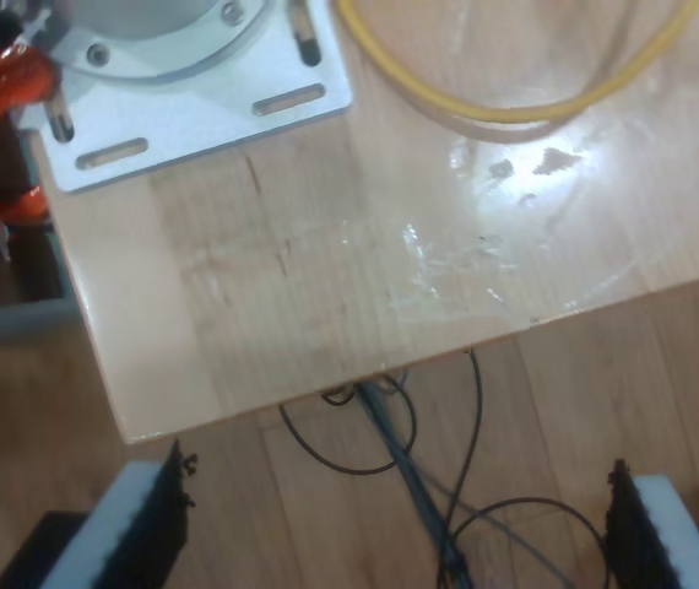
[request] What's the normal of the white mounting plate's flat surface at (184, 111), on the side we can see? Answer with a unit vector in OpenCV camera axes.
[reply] [-0.06, 0.05, -1.00]
